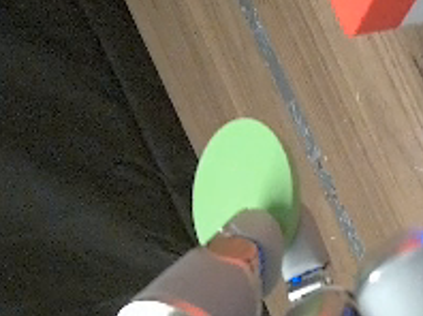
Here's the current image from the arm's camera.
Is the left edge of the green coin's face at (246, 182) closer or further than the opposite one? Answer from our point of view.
Further.

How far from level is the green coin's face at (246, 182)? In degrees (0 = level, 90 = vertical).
40 degrees.

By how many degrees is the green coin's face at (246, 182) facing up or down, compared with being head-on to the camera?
Up by 11 degrees.

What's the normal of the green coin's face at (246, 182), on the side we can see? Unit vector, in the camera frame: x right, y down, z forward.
x=-0.65, y=-0.18, z=-0.74

